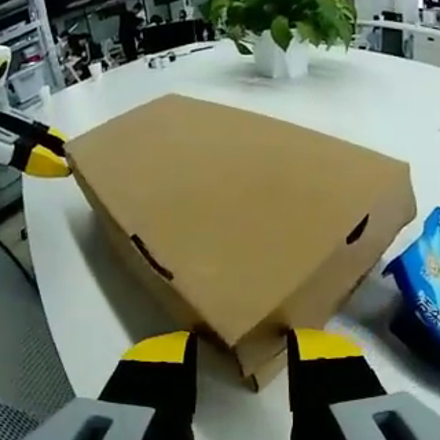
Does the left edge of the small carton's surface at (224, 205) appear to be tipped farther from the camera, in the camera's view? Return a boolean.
true

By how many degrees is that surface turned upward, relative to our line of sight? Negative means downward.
50

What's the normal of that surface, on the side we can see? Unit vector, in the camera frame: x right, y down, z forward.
(-0.19, -0.73, -0.66)

